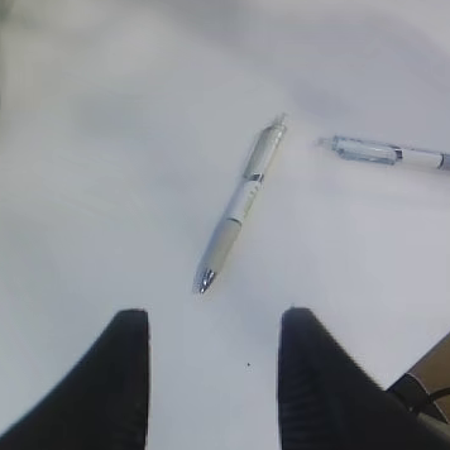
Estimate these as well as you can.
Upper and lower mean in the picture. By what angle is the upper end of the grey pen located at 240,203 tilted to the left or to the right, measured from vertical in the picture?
right by 25 deg

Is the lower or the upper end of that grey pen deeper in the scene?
upper

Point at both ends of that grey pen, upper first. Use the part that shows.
281,114 and 199,292

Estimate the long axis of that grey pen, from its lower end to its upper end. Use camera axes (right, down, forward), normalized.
[0.40, -0.86, 0.32]

